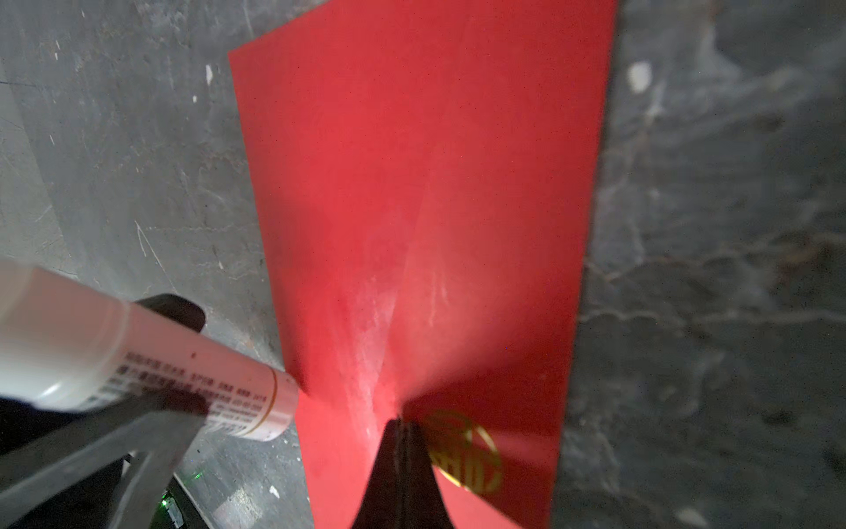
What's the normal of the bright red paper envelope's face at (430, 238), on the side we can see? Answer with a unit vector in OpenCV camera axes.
(-0.52, 0.26, -0.81)
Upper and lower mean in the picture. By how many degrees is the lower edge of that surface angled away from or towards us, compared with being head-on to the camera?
13 degrees away from us.
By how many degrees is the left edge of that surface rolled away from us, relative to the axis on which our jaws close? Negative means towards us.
35
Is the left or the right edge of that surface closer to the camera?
The right edge.
